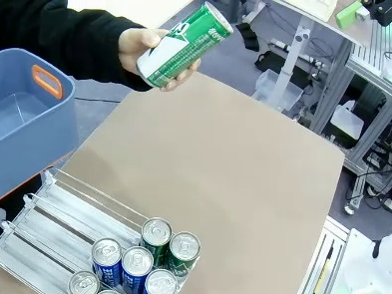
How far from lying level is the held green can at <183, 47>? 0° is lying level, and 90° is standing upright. 46°.
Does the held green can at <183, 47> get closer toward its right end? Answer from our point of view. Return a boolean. True
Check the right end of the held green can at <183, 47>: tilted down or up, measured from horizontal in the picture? Up.
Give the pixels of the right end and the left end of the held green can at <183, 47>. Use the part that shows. <223, 15> and <145, 81>
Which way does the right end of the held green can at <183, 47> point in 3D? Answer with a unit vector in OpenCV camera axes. x=0.77, y=-0.55, z=-0.32
